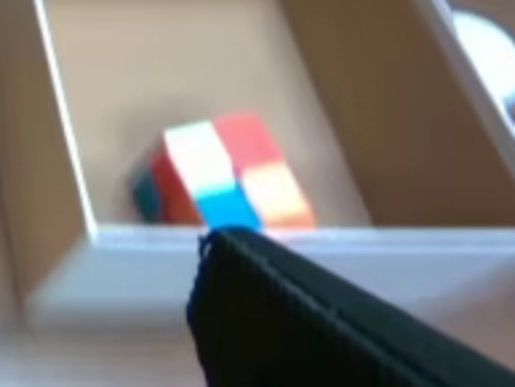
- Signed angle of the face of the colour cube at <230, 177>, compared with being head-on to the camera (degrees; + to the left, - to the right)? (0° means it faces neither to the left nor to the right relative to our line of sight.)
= -26
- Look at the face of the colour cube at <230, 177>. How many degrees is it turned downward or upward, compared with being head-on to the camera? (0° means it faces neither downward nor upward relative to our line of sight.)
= up by 30 degrees
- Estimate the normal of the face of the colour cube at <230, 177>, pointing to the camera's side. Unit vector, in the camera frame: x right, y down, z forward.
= (0.41, -0.45, -0.79)
